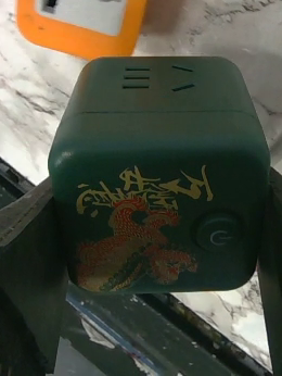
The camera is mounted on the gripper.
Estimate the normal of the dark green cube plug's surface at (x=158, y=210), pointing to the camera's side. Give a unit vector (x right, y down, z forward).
x=-0.05, y=0.63, z=-0.78
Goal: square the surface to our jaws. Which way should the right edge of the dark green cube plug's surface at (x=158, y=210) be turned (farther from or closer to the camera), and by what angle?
turn it closer to the camera by 3°
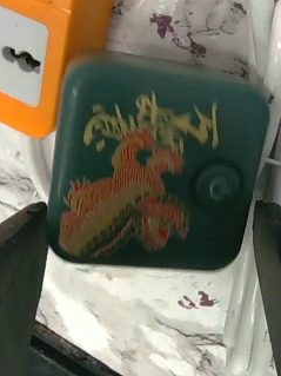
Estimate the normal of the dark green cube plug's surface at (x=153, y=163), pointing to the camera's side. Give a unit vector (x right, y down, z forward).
x=0.11, y=0.36, z=-0.93
